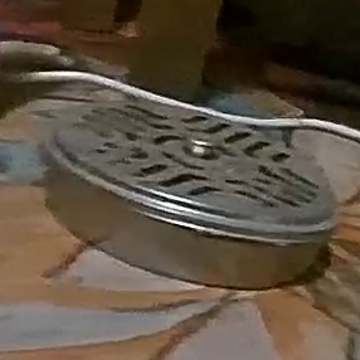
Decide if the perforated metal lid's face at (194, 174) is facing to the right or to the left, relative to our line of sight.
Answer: To the right.
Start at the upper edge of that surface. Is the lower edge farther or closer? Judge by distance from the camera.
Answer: Closer.
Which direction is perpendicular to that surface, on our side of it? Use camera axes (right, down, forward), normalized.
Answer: [0.24, -0.88, -0.41]
